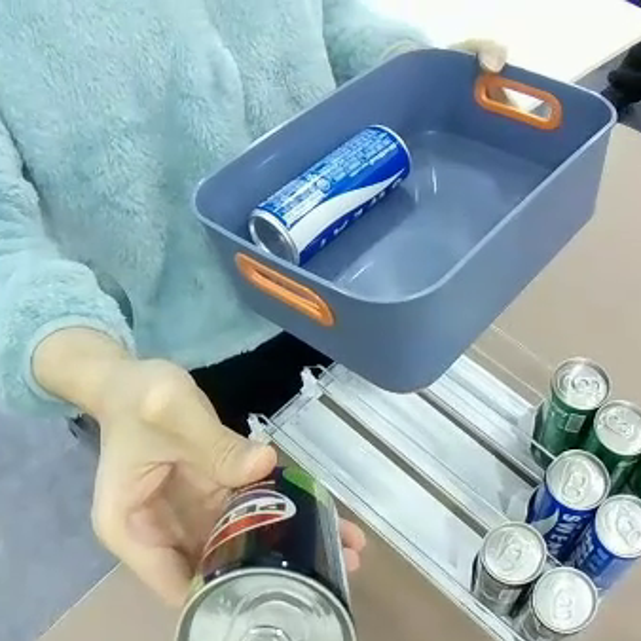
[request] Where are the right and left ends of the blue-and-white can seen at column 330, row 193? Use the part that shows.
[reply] column 400, row 138 and column 262, row 250
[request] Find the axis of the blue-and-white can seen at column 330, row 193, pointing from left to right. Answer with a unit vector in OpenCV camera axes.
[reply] (0.68, -0.63, 0.37)
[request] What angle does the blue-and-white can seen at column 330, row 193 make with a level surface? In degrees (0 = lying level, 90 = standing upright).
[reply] 1 degree
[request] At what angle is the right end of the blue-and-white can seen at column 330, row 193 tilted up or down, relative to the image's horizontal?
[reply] 39 degrees up
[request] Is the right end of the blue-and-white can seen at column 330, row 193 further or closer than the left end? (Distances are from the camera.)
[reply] further
